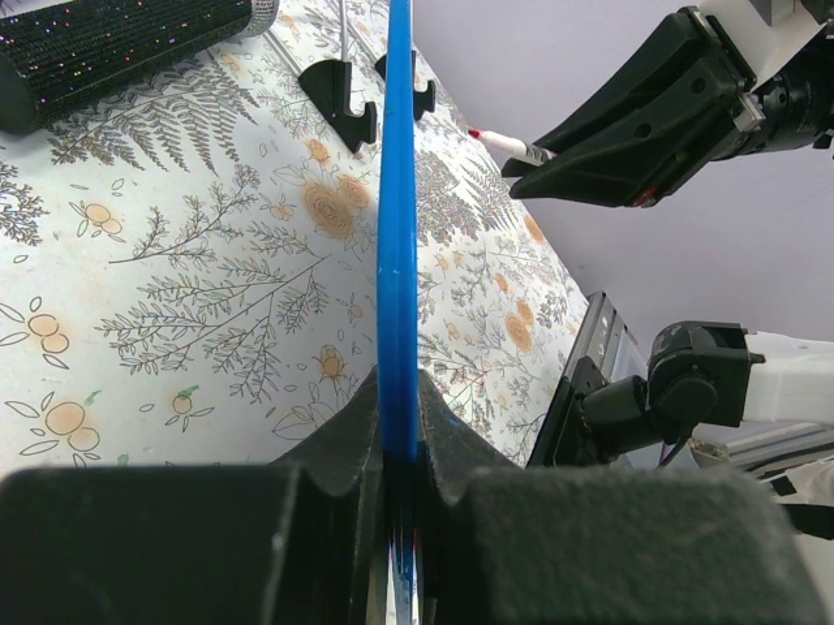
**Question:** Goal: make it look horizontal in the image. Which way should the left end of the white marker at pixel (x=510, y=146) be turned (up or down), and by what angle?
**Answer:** turn it down by 20°

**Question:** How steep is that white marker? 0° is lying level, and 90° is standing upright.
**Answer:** 10°

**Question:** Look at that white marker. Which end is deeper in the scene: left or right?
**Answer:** right

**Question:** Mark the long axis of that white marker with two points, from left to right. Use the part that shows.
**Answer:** (x=468, y=130) and (x=553, y=162)

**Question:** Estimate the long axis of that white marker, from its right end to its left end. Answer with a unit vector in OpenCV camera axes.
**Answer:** [-0.75, -0.03, -0.66]

